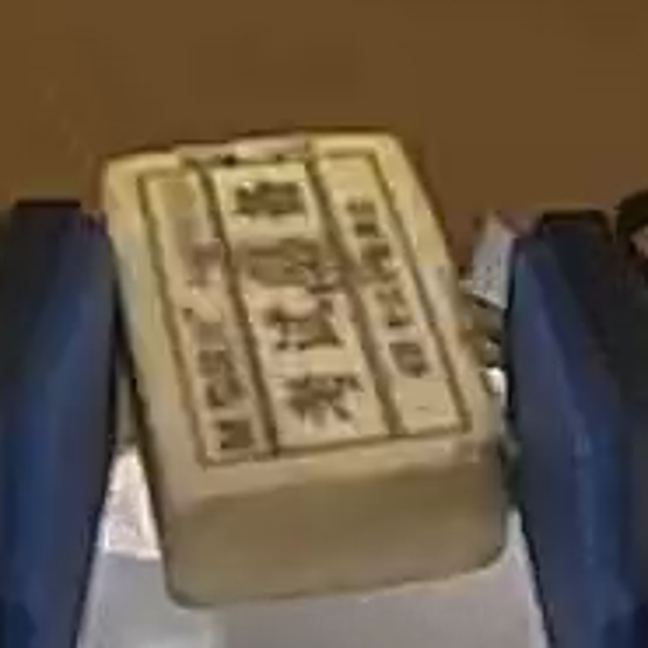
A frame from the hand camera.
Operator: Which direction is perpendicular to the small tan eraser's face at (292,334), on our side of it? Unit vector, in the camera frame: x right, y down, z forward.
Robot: (-0.06, -0.75, -0.66)
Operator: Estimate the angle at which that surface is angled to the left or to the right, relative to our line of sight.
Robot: 6° left.
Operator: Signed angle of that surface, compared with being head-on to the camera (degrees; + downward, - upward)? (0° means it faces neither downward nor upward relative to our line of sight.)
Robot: -49
